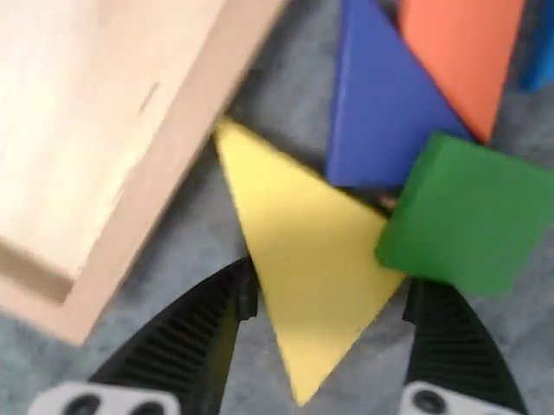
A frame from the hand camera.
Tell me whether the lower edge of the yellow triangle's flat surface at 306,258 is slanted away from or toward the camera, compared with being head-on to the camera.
Away.
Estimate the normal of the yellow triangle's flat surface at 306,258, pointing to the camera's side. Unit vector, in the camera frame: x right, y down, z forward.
(0.00, 0.35, -0.94)
